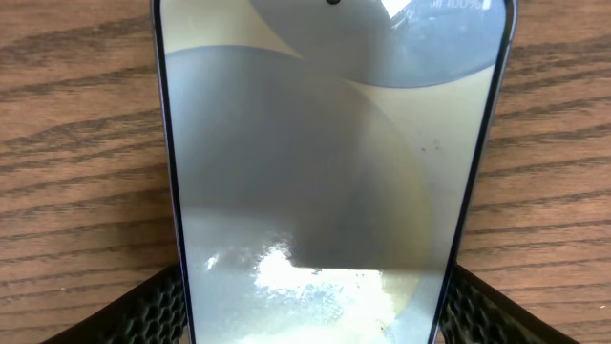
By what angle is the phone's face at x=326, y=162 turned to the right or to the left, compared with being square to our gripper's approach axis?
0 deg
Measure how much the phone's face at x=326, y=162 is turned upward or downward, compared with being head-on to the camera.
Down by 19 deg
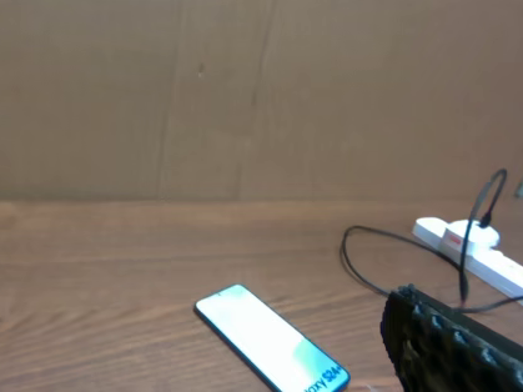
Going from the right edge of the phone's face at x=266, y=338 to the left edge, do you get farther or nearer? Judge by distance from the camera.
Nearer
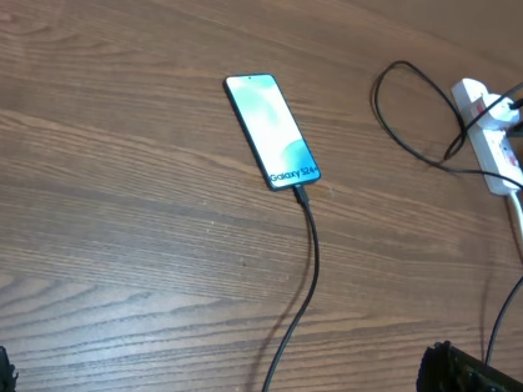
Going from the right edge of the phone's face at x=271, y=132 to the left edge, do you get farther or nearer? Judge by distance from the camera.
Nearer
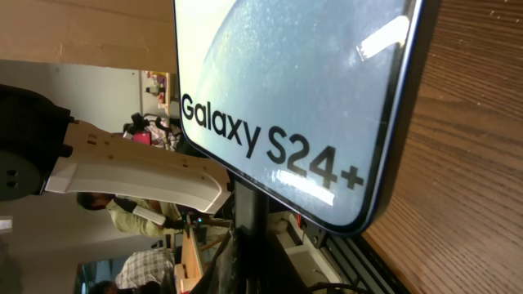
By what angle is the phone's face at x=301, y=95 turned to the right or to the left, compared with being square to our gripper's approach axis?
Left by 43 deg
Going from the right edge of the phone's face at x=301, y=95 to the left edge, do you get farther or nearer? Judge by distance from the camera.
Farther
